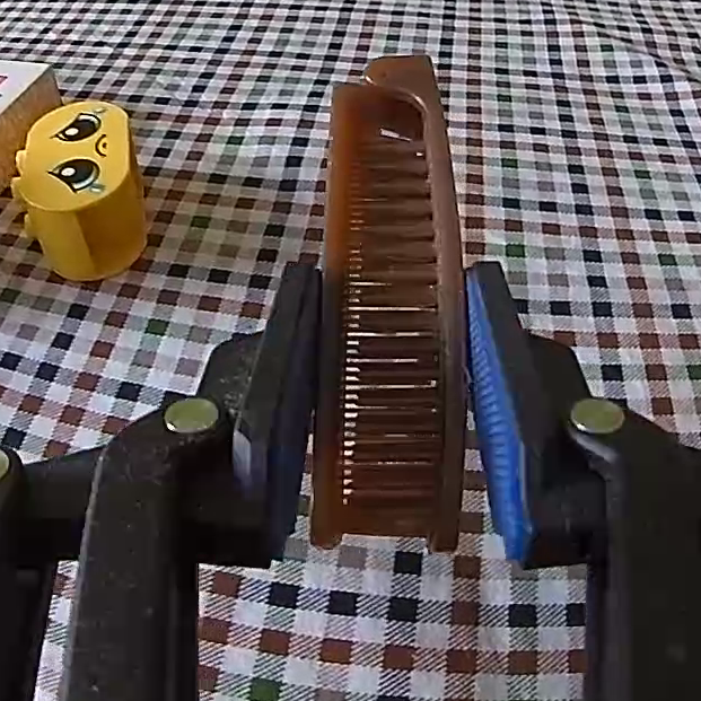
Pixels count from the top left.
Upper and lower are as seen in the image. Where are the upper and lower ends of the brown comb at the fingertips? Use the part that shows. (390, 55) and (394, 550)
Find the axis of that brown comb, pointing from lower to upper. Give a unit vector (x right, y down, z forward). (0.02, -0.96, 0.26)
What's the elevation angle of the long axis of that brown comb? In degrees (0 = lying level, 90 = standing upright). 21 degrees
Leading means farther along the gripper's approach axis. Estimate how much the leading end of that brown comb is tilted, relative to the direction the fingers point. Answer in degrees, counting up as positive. 39
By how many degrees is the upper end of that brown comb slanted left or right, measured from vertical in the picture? 0 degrees
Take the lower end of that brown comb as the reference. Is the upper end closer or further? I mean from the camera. further
